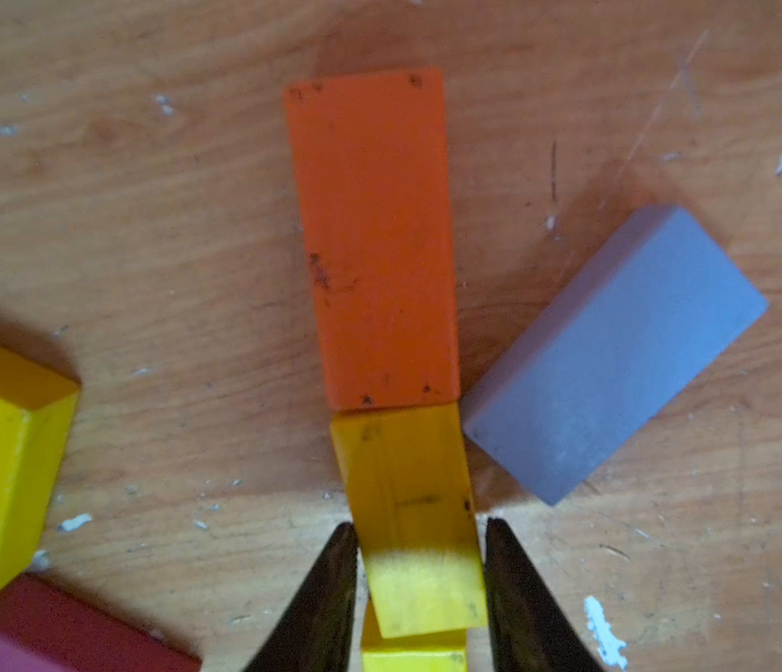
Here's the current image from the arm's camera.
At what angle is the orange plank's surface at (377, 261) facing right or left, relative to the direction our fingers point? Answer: 0°.
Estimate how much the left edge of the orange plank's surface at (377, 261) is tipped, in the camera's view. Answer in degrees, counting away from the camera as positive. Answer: 7
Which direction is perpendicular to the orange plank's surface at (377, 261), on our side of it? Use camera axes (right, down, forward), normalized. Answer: x=-0.09, y=0.28, z=-0.96
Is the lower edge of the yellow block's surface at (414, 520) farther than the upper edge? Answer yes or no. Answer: Yes.
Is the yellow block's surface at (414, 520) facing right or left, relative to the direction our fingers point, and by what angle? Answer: 0°.
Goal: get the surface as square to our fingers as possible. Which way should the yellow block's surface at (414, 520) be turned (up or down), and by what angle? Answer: Turn it 12° down.
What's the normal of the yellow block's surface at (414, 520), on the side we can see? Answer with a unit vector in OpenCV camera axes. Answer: x=-0.09, y=0.26, z=-0.96
